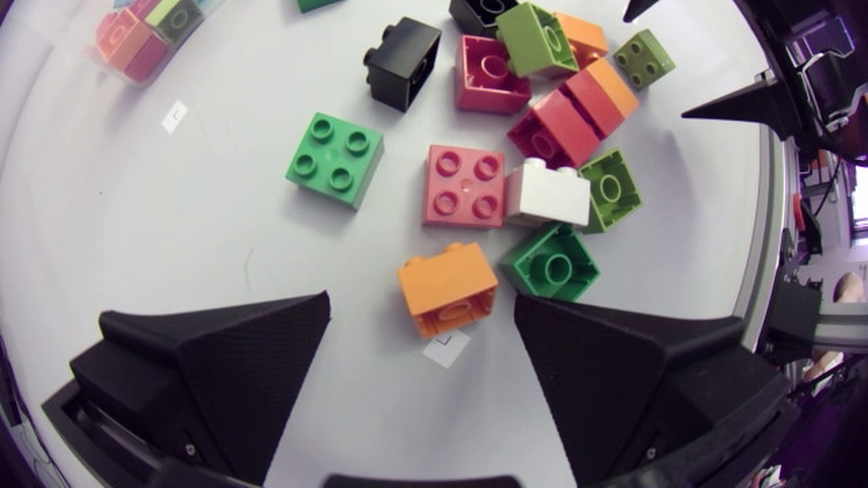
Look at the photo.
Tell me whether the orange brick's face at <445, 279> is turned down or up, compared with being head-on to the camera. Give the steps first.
Normal (right, down, forward): (-0.06, -0.43, -0.90)
Result: Up
